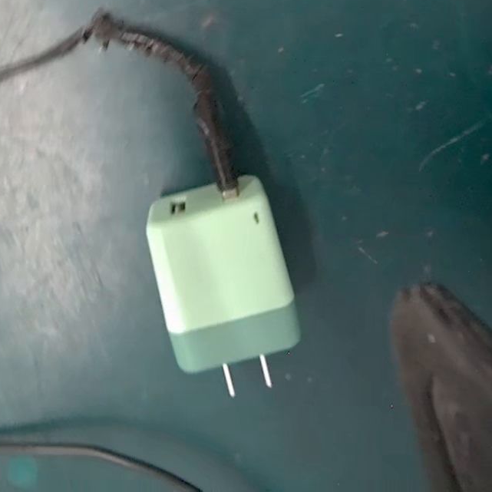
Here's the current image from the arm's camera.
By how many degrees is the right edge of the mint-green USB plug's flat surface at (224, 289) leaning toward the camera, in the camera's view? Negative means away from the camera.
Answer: -4
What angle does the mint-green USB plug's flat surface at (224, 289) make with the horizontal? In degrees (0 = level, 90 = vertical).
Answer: 2 degrees.
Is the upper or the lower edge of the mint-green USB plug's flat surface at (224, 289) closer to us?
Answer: The upper edge.
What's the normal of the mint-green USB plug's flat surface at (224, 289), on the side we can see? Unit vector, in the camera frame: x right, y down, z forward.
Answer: [0.10, 0.29, -0.95]
